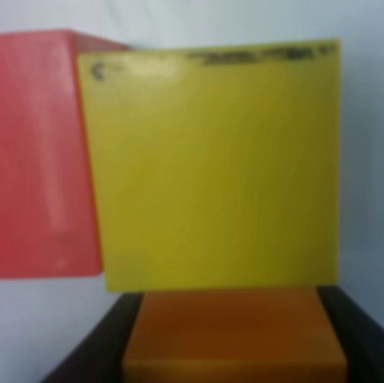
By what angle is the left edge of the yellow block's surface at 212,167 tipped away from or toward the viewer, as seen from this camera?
Away from the viewer by 2°.
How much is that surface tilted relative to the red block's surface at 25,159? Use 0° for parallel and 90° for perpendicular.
9°.
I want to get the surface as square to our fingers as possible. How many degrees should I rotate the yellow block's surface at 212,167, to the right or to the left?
Turn it to the right by 4°.
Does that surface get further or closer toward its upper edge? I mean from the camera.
Closer.
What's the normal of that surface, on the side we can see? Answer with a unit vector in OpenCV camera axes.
(-0.07, 0.26, -0.96)
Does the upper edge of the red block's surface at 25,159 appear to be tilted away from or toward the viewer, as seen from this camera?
Toward the viewer.
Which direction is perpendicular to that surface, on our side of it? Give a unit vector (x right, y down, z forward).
(0.07, 0.21, -0.98)
